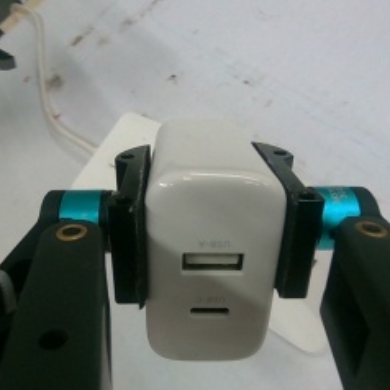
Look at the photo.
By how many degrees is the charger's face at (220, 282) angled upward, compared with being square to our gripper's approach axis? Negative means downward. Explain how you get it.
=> Normal (right, down, forward): x=0.05, y=0.37, z=-0.93
Fingers: x=-0.07, y=-0.31, z=0.95
Result: -4
